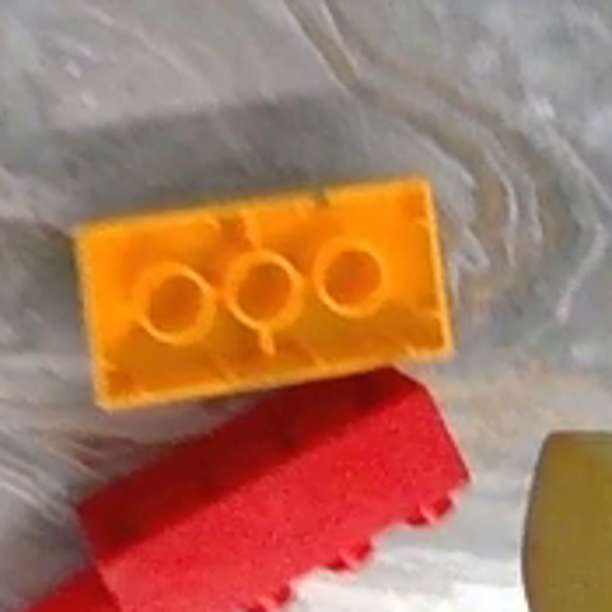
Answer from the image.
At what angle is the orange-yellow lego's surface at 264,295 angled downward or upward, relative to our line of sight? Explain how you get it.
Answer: Normal (right, down, forward): (0.25, 0.10, -0.96)
Result: 6° down
